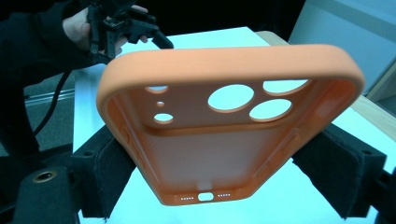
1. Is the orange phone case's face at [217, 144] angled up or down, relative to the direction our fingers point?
Down
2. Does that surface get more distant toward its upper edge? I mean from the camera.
No
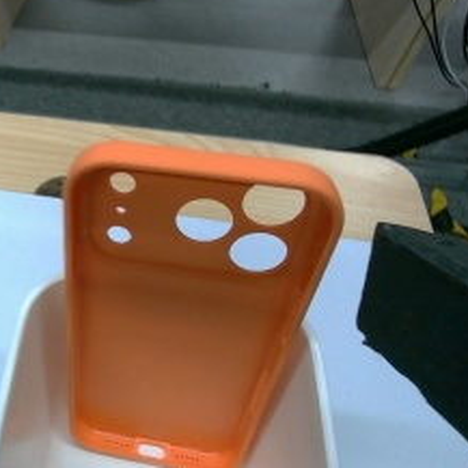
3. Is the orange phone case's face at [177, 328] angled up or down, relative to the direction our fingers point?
Down
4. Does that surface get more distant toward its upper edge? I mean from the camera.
No
